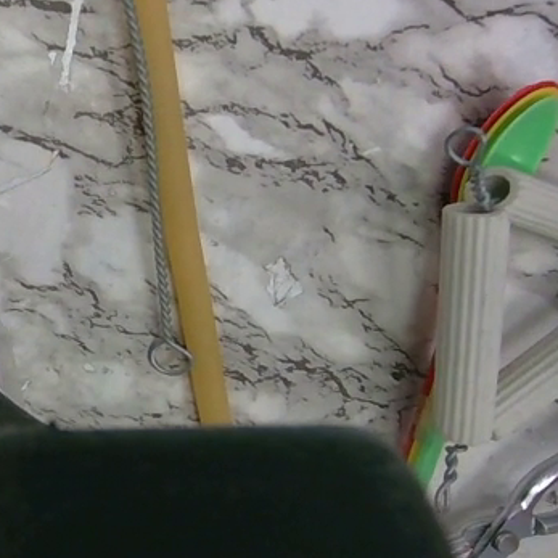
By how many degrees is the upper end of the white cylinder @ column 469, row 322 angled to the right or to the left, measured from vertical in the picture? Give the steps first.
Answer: Ends: upper column 475, row 205; lower column 463, row 443
Result: to the right by 3°
